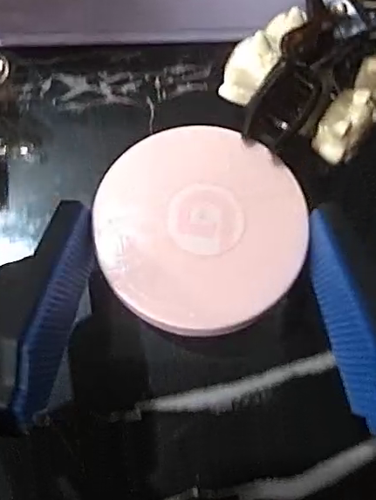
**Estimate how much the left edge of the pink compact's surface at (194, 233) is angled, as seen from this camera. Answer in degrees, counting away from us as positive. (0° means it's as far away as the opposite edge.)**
3

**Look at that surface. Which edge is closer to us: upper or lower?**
lower

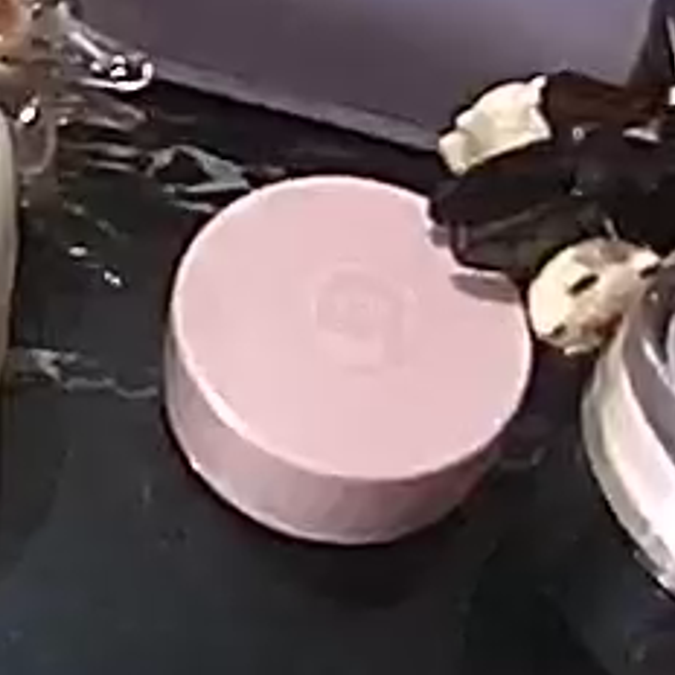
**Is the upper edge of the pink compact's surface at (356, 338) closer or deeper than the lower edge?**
deeper

